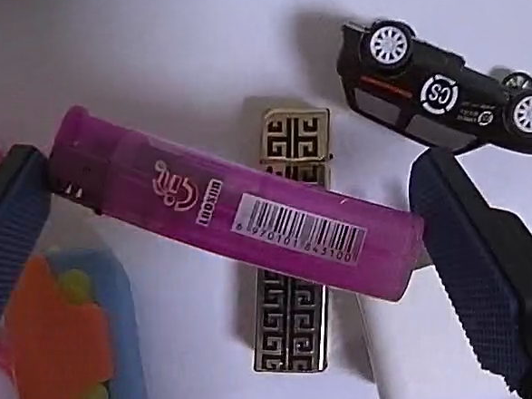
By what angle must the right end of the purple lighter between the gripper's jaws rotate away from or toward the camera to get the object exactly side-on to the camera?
Turn it 4 deg away from the camera
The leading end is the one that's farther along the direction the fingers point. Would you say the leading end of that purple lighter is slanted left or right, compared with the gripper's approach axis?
Left
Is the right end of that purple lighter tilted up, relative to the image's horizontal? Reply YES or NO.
NO
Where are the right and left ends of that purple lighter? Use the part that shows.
(416, 264) and (53, 140)
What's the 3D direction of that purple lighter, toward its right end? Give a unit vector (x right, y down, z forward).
(0.95, 0.32, -0.01)
